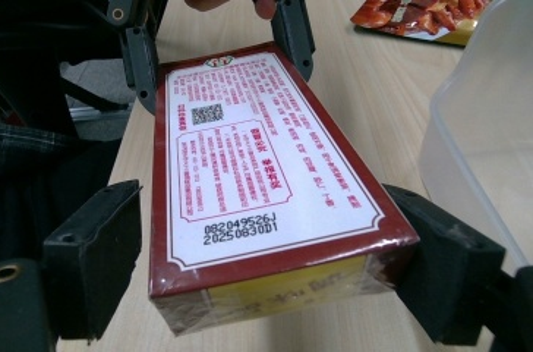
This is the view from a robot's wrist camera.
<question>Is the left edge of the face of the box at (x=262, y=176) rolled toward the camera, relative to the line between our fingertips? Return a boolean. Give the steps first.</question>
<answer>Normal (right, down, forward): [-0.05, -0.71, -0.70]
Line between the fingertips: [0.99, 0.01, 0.14]
Result: False</answer>
